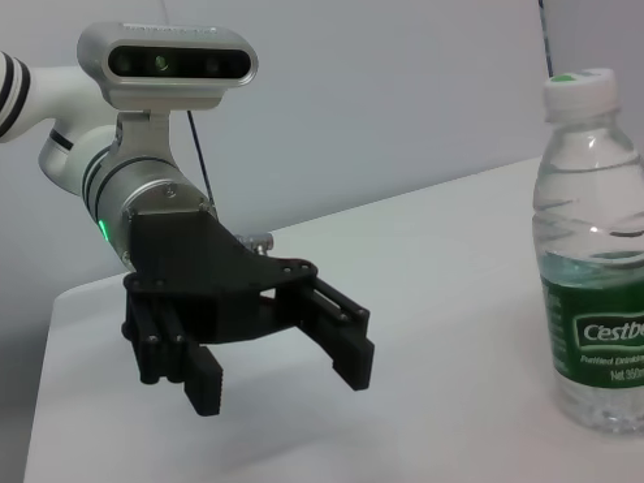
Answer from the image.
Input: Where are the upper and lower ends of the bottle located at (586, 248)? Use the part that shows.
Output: (580, 70) and (594, 431)
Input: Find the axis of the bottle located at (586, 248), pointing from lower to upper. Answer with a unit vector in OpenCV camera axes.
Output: (-0.08, -0.97, -0.21)
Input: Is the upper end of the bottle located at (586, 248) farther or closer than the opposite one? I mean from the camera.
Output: Closer
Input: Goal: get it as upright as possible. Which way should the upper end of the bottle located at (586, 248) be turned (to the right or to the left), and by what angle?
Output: Turn it to the left by 5°
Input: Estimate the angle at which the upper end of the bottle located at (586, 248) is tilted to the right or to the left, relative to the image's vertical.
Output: To the left by 2°
